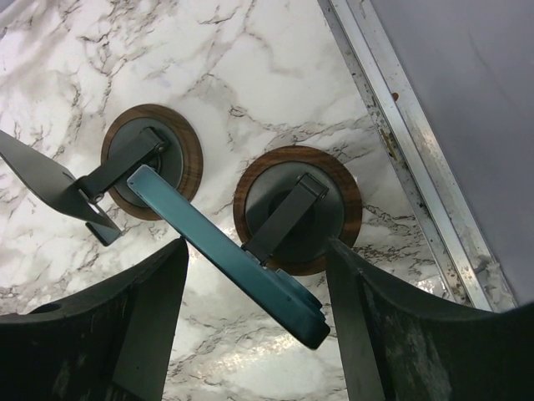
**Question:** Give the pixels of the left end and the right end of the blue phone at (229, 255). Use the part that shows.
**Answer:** (132, 174) and (326, 336)

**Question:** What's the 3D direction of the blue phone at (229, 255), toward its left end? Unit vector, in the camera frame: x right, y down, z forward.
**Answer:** x=-0.78, y=-0.62, z=0.13

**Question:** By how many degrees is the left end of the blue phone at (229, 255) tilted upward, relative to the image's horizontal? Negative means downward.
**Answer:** 40

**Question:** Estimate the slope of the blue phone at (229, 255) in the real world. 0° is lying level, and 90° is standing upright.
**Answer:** 2°

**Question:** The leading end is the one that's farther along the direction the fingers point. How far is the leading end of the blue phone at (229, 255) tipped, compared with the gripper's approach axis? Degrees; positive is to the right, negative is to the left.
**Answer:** -54

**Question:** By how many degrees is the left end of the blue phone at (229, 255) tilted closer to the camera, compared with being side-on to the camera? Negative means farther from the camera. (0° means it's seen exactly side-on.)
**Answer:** -7

